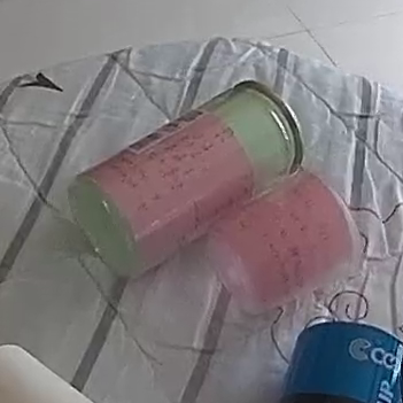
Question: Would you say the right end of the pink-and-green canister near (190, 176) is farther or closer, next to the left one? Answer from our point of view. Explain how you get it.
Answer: Ends: right (290, 109); left (88, 242)
Axis, left to right (right, down, forward): (0.74, -0.51, 0.44)
Result: farther

